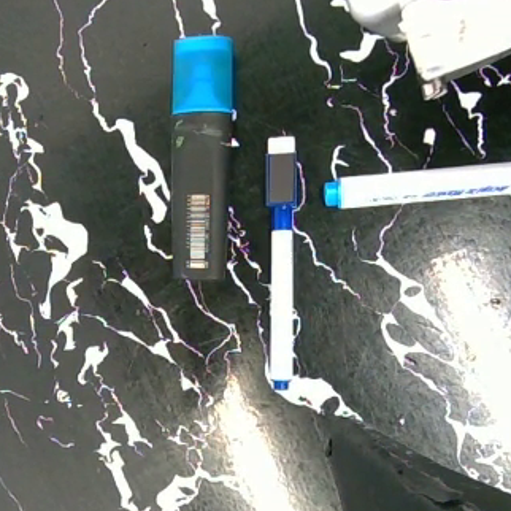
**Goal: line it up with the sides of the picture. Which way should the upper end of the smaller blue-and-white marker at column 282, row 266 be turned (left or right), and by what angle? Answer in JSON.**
{"turn": "left", "degrees": 1}

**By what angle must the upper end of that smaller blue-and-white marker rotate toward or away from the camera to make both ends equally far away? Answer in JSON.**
{"turn": "away", "degrees": 2}

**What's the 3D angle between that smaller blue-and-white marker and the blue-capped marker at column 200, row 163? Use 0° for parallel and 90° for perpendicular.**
2 degrees

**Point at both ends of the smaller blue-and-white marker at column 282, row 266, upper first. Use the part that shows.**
column 284, row 136 and column 279, row 389

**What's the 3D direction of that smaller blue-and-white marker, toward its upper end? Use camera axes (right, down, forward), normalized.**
(0.00, -1.00, -0.01)

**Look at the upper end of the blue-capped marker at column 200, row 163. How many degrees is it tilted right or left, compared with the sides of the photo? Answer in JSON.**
{"direction": "right", "degrees": 1}

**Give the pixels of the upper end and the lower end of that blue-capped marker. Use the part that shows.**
column 203, row 35 and column 197, row 278

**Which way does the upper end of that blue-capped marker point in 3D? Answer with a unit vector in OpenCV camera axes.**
(0.03, -1.00, 0.01)

